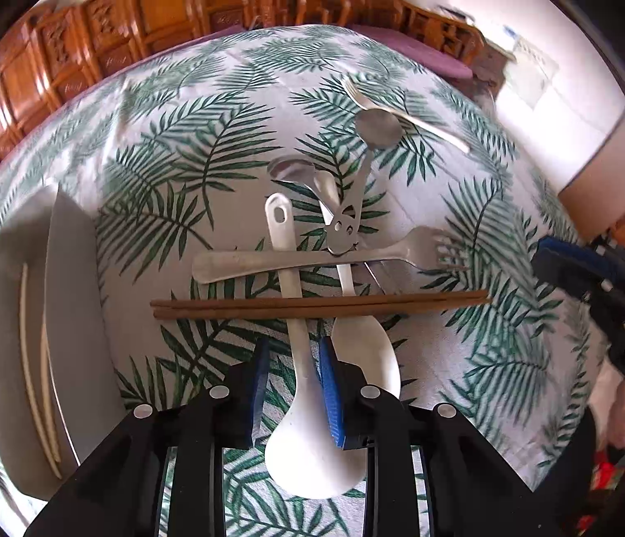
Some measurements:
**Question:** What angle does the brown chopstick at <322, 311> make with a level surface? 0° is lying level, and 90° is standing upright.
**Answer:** 2 deg

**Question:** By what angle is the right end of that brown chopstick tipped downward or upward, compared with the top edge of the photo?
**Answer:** upward by 2 deg

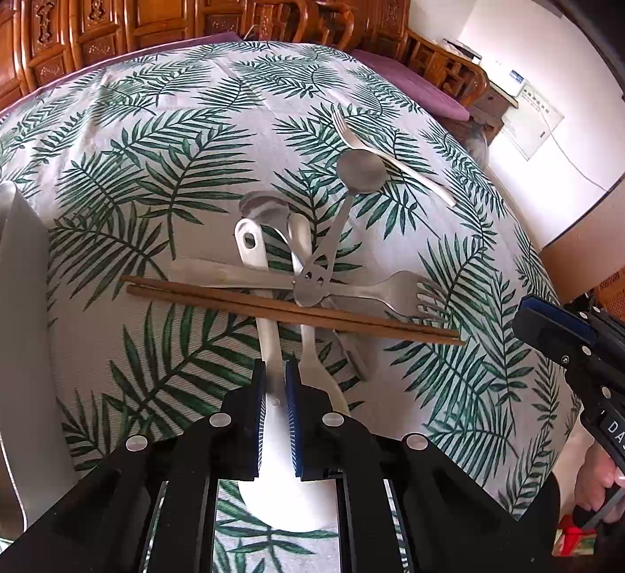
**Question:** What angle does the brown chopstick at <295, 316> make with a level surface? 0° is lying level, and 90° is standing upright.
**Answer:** 4 deg

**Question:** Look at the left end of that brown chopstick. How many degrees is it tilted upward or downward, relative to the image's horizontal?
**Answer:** upward by 9 deg

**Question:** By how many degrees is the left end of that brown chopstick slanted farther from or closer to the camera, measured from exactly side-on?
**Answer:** closer to the camera by 9 deg

